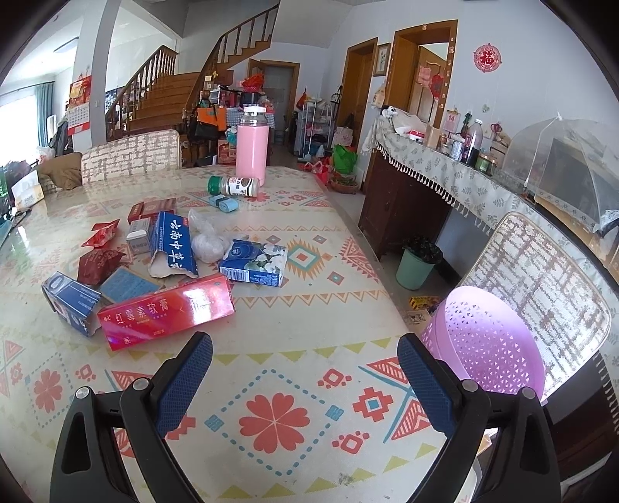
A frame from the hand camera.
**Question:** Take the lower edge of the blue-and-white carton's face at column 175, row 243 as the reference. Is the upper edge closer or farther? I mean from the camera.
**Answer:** farther

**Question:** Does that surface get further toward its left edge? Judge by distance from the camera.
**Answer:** no

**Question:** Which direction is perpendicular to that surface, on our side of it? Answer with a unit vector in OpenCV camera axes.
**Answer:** x=0.53, y=-0.63, z=-0.58

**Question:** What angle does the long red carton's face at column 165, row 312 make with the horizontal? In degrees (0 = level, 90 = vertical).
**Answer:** 59°

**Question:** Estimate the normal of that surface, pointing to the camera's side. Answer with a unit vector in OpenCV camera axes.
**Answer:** x=0.54, y=0.04, z=-0.84

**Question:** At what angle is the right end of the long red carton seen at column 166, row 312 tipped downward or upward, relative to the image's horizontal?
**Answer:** 17° upward

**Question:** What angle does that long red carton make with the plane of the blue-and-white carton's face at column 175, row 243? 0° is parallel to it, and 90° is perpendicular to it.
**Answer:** 16°

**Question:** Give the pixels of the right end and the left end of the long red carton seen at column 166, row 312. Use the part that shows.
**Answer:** column 232, row 292 and column 102, row 332

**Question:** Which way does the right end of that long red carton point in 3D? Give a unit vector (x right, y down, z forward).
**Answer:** x=0.82, y=-0.22, z=0.52

